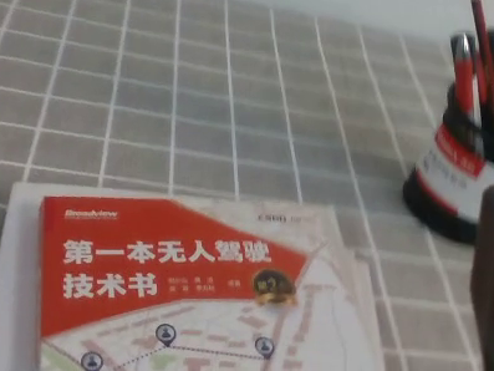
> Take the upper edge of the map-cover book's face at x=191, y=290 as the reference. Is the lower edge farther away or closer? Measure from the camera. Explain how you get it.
Normal (right, down, forward): [0.22, -0.71, -0.67]
Result: Closer.
